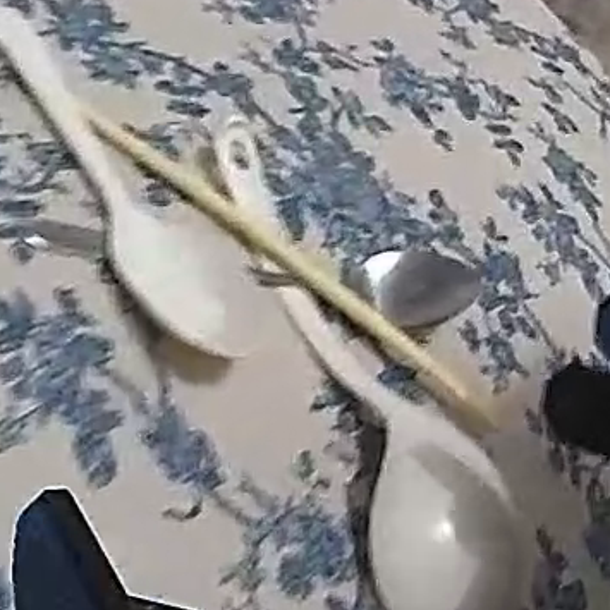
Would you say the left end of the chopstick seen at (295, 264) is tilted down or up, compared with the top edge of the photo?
up

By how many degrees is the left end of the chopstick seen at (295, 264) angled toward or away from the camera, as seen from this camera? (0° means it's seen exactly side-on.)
away by 3°

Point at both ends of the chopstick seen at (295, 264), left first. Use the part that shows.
(84, 112) and (496, 424)

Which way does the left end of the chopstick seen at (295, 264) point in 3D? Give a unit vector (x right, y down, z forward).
x=-0.81, y=-0.59, z=0.02

